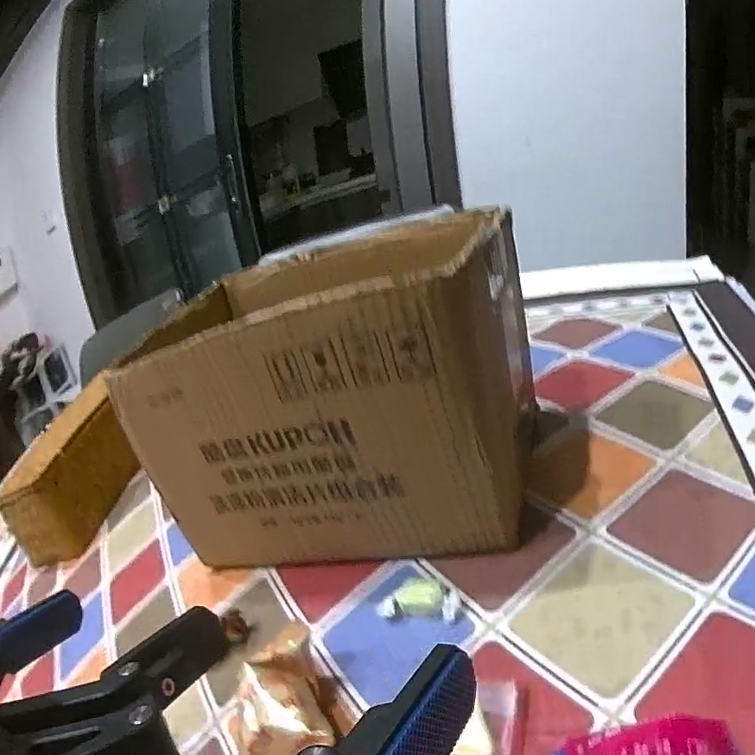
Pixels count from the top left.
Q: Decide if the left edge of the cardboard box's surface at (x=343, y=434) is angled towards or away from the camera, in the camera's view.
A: away from the camera
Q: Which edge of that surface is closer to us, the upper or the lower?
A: the upper edge
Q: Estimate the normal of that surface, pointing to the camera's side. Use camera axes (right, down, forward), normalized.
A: [-0.32, 0.49, -0.81]
